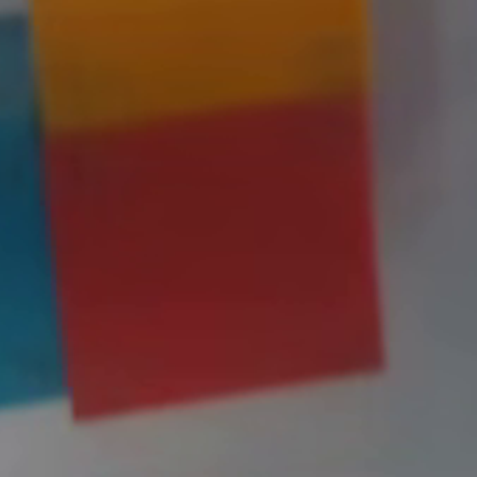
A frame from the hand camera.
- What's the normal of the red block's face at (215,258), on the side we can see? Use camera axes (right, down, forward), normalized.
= x=0.11, y=0.42, z=-0.90
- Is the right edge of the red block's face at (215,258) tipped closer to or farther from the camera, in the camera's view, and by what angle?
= 6 degrees farther.
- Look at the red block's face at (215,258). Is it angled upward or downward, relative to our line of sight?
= Down.
